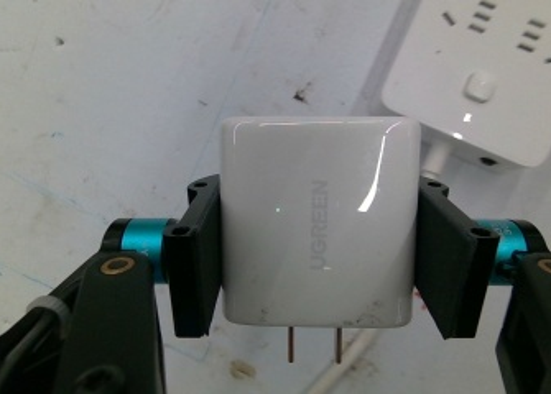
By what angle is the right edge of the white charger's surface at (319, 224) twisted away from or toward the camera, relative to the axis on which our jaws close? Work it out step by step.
Normal (right, down, forward): [-0.08, 0.09, -0.99]
Line between the fingertips: [1.00, 0.00, -0.02]
Result: 4 degrees toward
